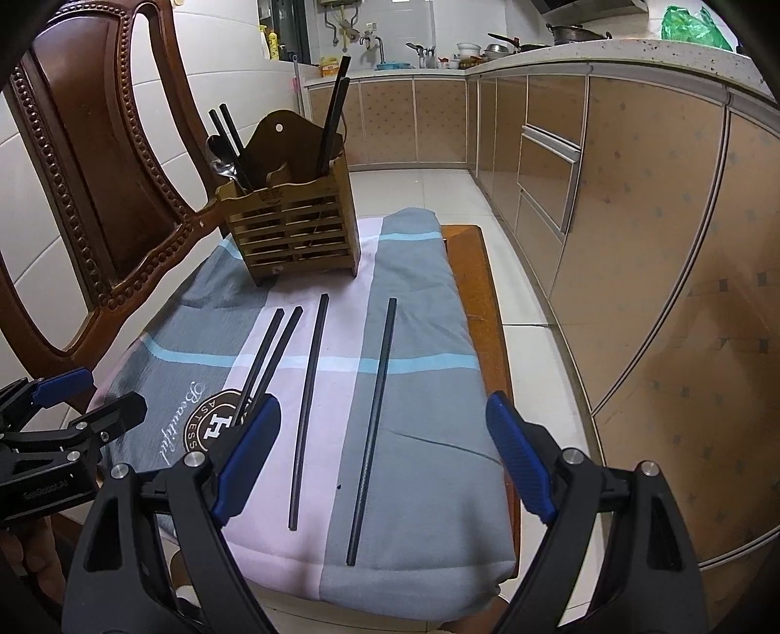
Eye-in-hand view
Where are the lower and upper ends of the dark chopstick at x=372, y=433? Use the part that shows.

x=350, y=566 and x=393, y=297

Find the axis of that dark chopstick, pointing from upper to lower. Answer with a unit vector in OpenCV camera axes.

(-0.11, 0.67, -0.73)

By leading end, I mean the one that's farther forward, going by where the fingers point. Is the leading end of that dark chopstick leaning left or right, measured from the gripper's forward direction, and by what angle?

right by 8°

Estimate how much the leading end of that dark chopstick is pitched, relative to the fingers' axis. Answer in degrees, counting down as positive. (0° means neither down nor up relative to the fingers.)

-28

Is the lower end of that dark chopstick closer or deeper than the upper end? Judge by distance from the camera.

closer

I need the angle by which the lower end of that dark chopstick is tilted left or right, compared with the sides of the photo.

left by 9°

